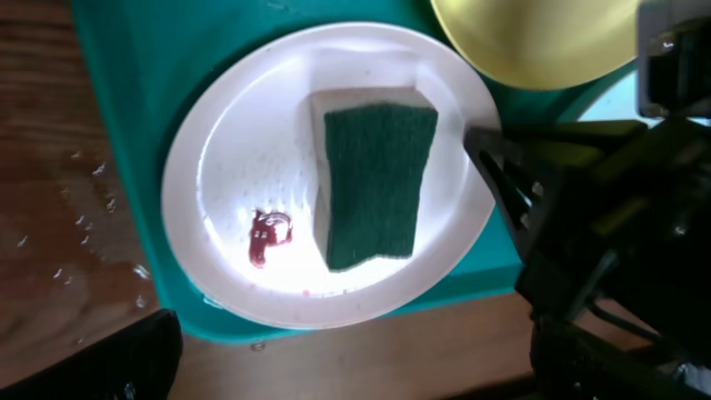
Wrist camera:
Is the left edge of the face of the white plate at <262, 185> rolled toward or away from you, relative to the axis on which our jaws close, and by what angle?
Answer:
toward by 16°
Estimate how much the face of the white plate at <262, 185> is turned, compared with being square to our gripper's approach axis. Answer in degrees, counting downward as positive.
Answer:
7
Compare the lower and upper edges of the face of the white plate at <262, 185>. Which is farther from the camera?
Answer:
lower
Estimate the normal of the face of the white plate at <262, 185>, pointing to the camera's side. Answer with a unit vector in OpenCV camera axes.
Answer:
x=0.27, y=0.52, z=-0.81
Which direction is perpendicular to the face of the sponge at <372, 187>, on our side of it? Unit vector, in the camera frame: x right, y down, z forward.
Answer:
x=0.29, y=0.50, z=-0.82
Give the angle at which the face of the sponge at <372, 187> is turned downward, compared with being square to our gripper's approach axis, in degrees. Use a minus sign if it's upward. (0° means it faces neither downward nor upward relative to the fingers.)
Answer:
5
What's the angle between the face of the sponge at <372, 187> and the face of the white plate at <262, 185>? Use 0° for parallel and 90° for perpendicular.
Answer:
2°
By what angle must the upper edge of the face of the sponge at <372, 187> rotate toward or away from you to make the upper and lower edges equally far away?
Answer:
turn it away from me by 30°
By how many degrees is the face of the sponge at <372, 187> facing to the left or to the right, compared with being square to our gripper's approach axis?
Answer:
right by 17°
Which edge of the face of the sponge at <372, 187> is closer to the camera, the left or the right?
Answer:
left
